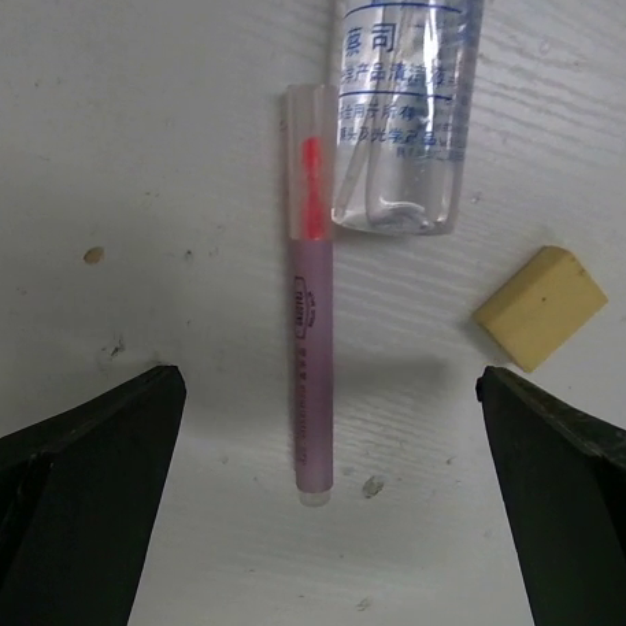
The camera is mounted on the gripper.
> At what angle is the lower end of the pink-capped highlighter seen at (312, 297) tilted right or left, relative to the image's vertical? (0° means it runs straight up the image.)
right by 1 degree
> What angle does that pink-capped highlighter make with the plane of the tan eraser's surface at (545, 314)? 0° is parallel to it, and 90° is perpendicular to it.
3 degrees
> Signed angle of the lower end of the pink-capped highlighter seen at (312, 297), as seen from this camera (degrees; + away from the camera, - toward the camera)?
19
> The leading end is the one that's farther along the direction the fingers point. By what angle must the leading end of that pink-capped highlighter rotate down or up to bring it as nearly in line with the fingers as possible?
turn it down by 57 degrees
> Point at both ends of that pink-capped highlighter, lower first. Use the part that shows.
(317, 504) and (308, 85)
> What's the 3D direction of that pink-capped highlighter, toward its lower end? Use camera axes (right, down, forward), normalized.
[0.02, 0.95, 0.30]
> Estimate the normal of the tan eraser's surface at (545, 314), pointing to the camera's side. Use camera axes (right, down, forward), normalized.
[0.07, 0.26, -0.96]
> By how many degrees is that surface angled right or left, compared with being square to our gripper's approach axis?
right by 10 degrees
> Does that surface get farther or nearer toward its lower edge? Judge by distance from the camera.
farther
